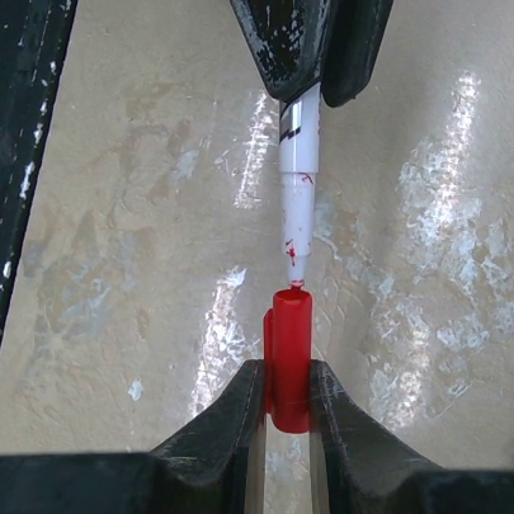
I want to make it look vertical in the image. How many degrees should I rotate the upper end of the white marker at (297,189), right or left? turn it left by 1°
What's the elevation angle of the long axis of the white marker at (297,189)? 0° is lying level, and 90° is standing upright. 23°
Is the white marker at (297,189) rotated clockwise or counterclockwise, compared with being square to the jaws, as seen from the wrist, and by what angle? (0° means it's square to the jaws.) 0°
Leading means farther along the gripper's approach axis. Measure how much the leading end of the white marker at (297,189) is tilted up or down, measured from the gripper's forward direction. up by 60°
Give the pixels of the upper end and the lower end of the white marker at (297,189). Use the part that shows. (298,83) and (296,286)
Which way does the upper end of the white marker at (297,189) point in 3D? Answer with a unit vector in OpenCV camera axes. x=-0.01, y=-0.97, z=-0.24
